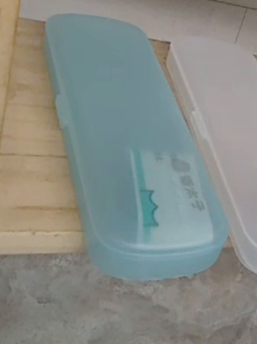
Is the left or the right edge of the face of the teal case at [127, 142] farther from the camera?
The right edge.

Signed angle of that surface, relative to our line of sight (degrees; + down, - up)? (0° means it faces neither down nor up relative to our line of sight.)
-50

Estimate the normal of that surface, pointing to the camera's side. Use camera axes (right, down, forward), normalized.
[0.14, -0.73, -0.67]

